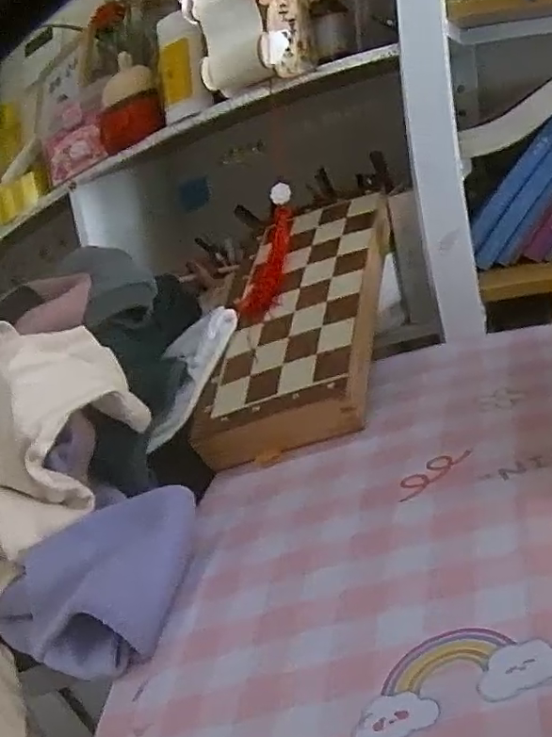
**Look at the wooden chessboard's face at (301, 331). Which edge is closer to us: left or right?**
right

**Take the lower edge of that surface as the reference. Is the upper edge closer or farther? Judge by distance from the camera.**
farther

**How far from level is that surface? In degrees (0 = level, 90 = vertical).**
25°

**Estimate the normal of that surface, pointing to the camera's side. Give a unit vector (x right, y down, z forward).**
(-0.43, -0.65, -0.62)

